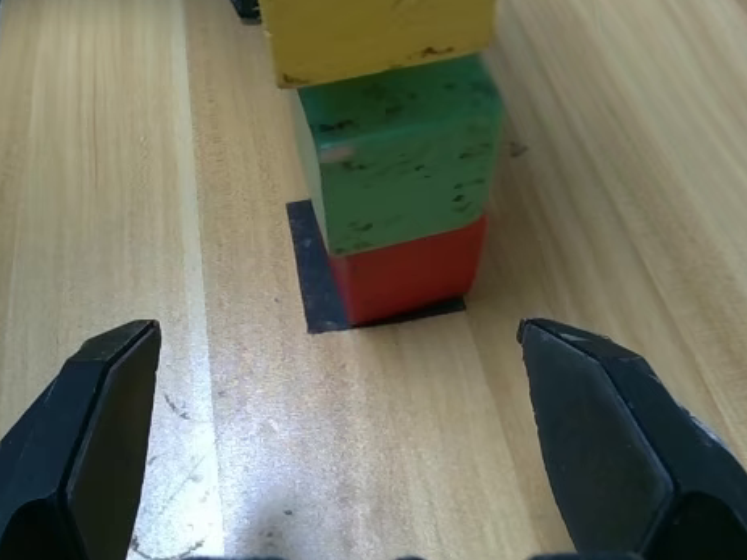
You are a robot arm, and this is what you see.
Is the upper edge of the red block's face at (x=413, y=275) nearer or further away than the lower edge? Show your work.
Normal (right, down, forward): (0.31, 0.78, -0.54)
Result: nearer
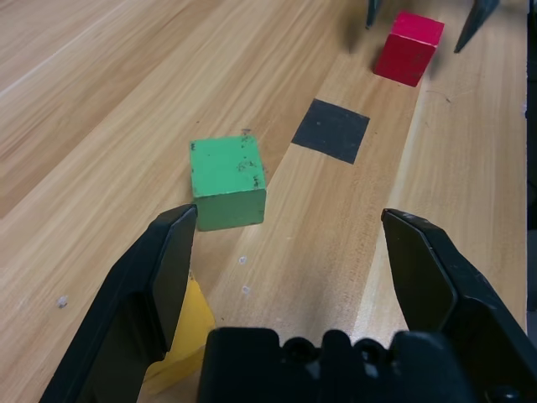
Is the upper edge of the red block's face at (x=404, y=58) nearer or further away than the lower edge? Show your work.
Normal (right, down, forward): (-0.42, 0.79, -0.45)
Result: nearer
